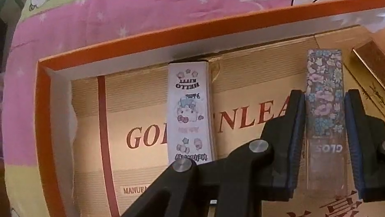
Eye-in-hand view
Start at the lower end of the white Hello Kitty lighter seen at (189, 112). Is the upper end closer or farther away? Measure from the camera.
farther away

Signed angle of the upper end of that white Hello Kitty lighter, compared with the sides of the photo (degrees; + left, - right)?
2

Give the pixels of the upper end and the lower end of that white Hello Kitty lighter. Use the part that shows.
(189, 60) and (193, 163)

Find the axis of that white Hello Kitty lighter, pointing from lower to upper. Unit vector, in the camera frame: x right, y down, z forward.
[0.00, -0.95, 0.30]

